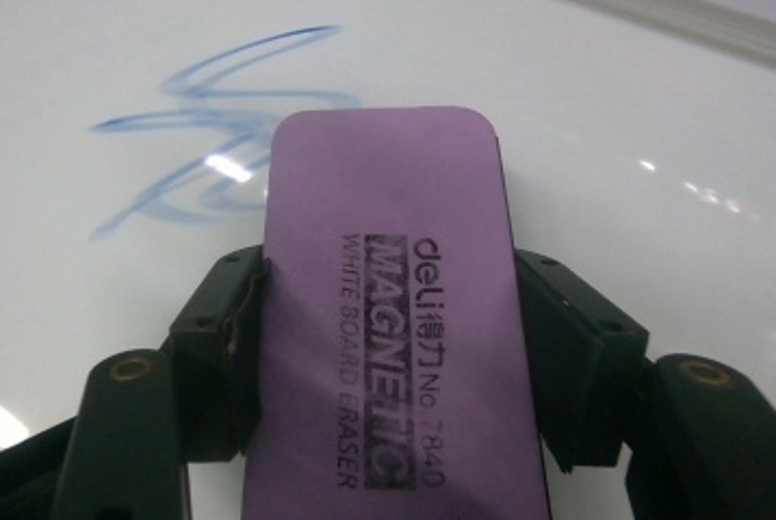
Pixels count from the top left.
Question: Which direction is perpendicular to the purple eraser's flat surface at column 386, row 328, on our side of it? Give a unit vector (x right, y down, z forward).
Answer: [0.03, -0.36, -0.93]

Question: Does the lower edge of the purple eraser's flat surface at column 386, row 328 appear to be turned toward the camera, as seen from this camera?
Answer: Yep

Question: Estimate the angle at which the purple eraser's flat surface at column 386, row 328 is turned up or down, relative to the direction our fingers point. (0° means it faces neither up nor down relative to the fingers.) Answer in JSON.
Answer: {"direction": "up", "degrees": 39}

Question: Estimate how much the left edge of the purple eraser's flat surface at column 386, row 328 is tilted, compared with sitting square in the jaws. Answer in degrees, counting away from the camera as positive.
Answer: 4

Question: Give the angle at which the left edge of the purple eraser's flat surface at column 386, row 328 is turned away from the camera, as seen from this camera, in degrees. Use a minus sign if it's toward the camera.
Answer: -2

